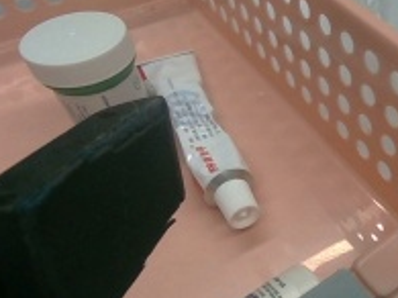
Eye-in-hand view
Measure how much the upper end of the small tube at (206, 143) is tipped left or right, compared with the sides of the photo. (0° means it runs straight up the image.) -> 25° left
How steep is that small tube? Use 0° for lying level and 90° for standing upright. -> 3°
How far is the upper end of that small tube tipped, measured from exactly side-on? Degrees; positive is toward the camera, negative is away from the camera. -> -49
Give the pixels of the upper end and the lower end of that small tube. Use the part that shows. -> (165, 55) and (246, 227)
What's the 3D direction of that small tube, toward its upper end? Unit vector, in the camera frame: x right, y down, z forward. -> x=-0.27, y=-0.63, z=0.73
